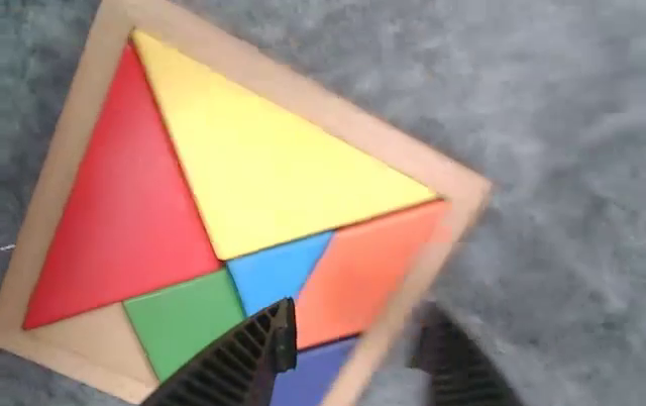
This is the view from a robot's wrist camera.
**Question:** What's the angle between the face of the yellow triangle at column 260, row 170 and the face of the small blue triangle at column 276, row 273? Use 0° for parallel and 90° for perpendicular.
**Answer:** 2°

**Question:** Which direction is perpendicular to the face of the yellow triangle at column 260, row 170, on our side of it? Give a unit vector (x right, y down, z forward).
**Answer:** x=0.04, y=0.18, z=-0.98

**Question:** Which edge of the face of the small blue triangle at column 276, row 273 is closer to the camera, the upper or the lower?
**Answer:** upper

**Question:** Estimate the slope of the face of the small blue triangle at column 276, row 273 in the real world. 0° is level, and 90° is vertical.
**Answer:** 0°

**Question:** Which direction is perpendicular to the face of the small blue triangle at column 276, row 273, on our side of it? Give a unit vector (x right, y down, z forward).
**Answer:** x=0.01, y=0.20, z=-0.98

